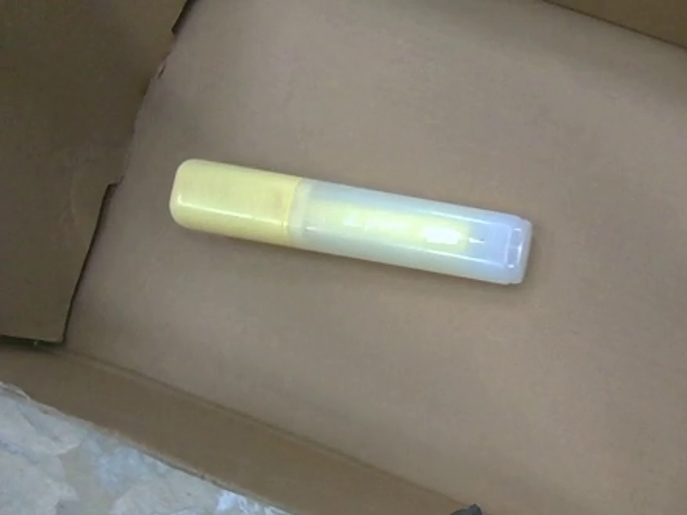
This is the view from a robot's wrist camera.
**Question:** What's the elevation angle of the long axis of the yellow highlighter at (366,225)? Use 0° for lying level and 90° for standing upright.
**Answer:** 3 deg.

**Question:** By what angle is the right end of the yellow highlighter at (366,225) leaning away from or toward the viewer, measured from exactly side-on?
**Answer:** 25 deg toward.

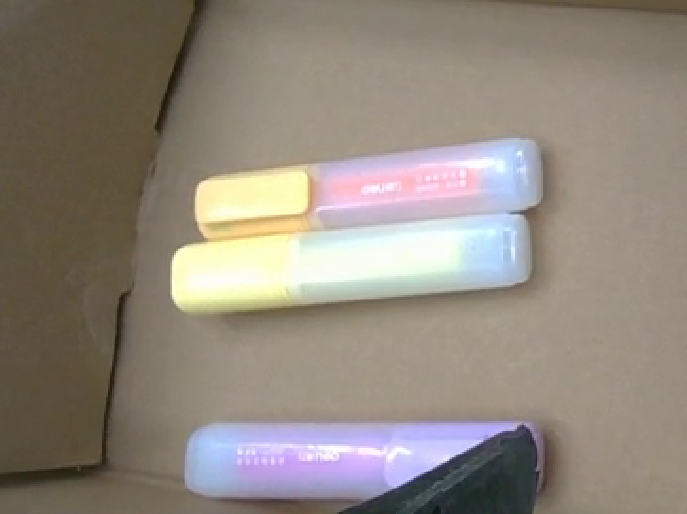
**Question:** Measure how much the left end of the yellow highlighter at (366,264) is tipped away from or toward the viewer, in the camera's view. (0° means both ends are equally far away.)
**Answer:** 33 deg away.

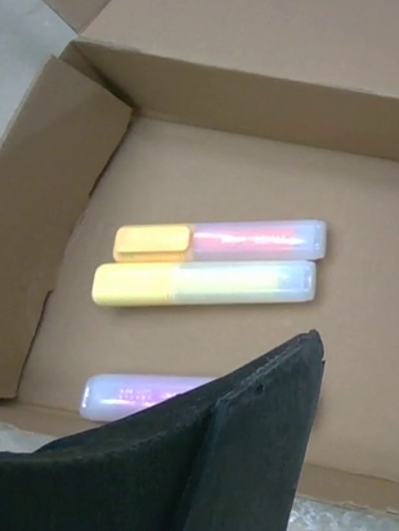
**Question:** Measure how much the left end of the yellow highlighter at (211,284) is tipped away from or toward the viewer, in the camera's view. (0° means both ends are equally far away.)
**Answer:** 22 deg away.

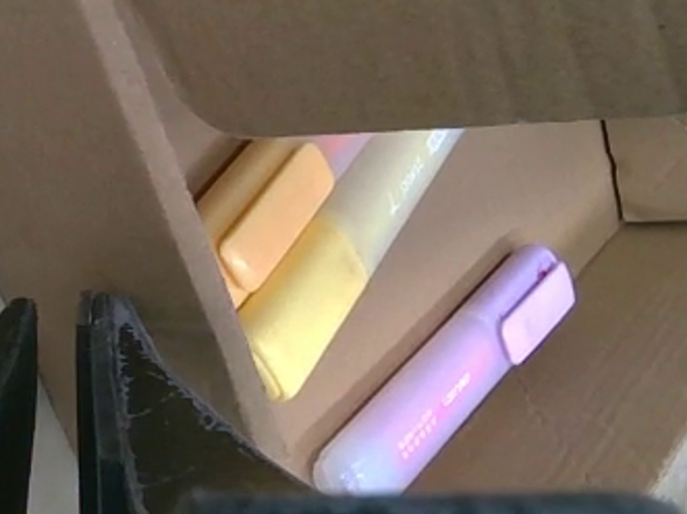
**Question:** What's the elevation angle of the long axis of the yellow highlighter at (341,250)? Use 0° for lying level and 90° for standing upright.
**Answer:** 2 deg.

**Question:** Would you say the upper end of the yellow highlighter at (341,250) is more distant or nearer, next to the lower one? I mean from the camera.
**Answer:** More distant.

